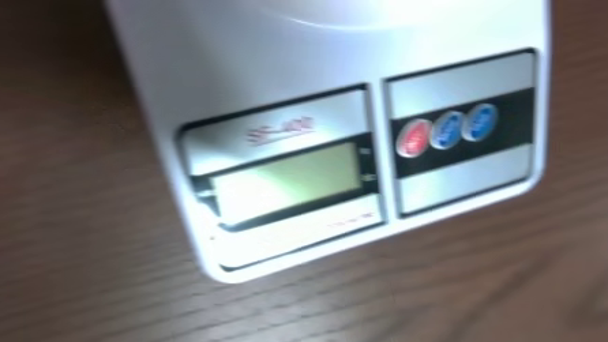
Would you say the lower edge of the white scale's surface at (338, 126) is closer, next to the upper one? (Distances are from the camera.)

No

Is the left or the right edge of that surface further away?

The right edge

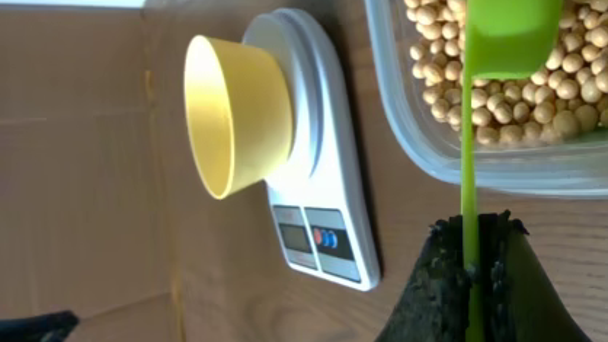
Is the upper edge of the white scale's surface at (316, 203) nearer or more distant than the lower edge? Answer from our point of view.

Nearer

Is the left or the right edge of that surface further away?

The left edge

